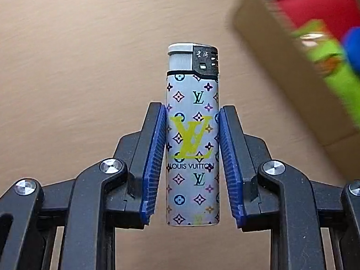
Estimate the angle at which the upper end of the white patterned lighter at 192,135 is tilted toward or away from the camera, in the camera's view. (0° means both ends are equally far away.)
4 deg away from the camera
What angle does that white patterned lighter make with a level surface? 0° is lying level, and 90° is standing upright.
9 deg
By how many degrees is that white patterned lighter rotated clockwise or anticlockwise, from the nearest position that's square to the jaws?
1 deg anticlockwise
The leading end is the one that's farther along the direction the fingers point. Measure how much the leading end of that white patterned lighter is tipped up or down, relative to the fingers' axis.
51 deg up
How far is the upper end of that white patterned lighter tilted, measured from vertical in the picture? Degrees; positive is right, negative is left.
0
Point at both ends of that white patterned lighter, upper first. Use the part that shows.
192,43 and 193,226
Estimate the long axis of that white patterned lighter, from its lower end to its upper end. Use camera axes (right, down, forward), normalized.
(0.00, -1.00, 0.06)
